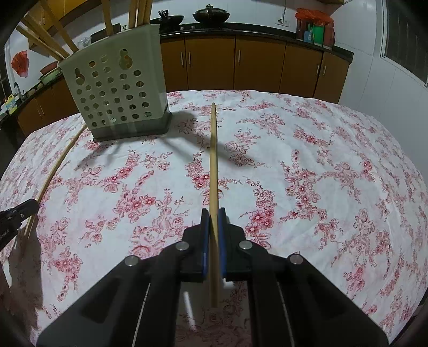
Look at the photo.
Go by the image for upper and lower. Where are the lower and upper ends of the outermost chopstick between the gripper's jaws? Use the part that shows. (x=214, y=307) and (x=213, y=102)
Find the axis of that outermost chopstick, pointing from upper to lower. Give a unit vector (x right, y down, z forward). x=0.00, y=0.75, z=-0.66
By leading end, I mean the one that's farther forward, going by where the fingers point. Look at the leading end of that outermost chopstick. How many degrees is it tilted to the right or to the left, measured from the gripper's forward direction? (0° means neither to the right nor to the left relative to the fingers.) 0 degrees.
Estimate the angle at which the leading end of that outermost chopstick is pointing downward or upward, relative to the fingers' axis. Up by 34 degrees.
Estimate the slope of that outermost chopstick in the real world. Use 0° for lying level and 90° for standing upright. 1 degree.
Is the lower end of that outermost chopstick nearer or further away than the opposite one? Nearer.
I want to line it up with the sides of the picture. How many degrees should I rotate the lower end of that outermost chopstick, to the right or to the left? 0 degrees.
